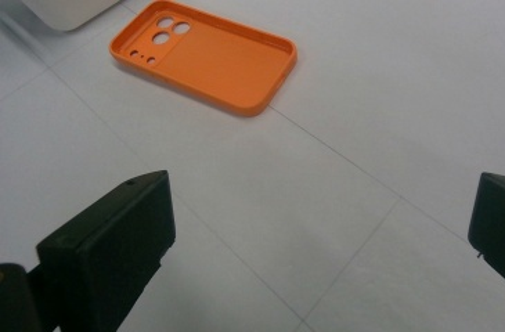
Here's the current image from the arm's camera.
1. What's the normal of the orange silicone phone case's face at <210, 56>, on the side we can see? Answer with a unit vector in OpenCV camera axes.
(-0.20, -0.43, -0.88)
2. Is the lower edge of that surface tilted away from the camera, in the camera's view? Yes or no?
No.
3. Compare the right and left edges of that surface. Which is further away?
Left.
